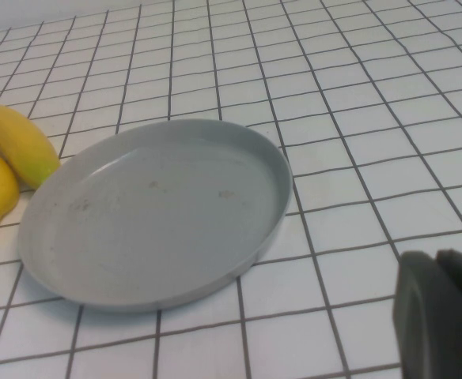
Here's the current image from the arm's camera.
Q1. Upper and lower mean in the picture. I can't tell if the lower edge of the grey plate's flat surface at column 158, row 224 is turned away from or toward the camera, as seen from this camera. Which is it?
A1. toward the camera

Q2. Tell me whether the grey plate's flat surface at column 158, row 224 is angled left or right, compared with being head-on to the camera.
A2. left

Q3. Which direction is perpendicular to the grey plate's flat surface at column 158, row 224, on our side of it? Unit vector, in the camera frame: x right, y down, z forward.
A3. x=-0.16, y=-0.75, z=-0.64

